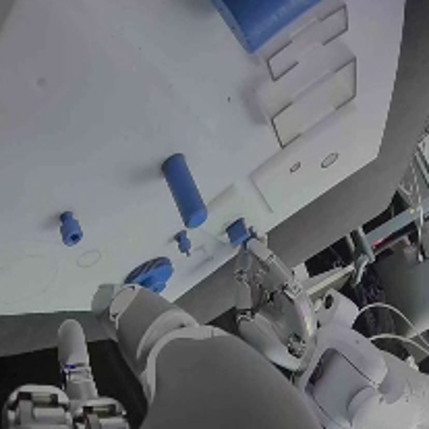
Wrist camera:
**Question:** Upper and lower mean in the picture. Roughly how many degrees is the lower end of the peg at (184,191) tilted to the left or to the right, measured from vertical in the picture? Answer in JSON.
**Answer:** {"direction": "right", "degrees": 23}

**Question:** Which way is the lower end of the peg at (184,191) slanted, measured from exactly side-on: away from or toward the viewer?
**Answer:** Toward.

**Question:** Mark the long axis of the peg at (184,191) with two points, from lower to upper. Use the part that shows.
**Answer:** (199,226) and (169,156)

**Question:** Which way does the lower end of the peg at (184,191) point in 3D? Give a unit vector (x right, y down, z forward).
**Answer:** (0.43, 0.83, -0.35)

